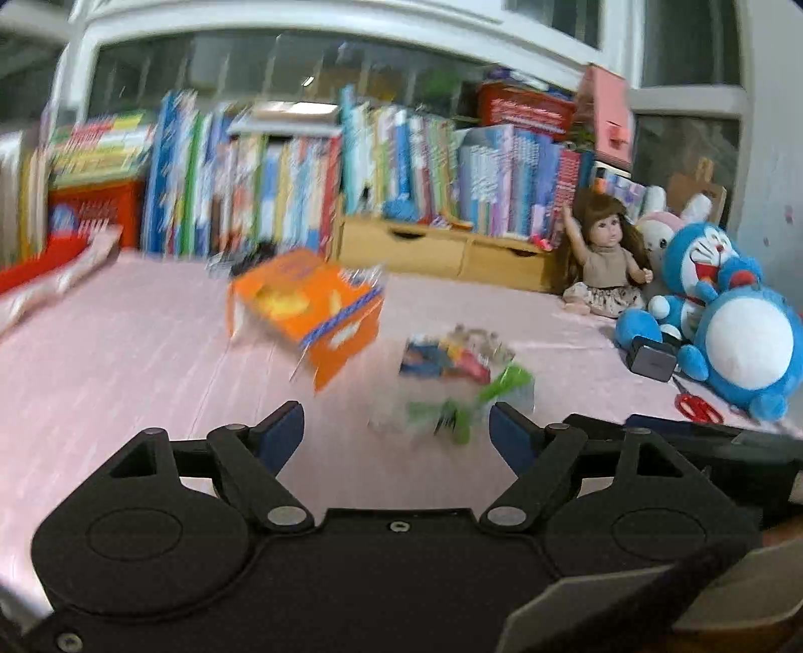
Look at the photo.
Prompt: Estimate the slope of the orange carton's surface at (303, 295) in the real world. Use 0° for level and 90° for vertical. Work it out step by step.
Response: Normal (right, down, forward): (0.48, -0.70, -0.53)
Up: (0.16, -0.90, -0.40)
Result: 23 degrees

